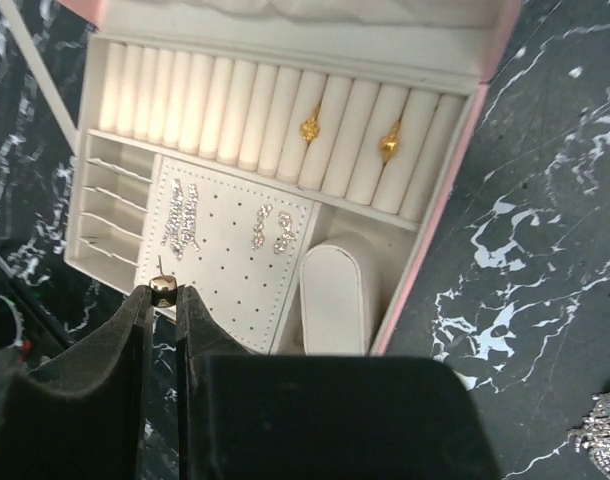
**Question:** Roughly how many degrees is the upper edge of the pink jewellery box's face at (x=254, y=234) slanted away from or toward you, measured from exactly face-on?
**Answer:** Toward by 4°.

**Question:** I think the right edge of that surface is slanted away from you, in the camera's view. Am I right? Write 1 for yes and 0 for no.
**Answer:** 0

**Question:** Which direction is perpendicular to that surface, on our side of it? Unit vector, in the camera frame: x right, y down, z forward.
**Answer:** (-0.27, 0.08, -0.96)

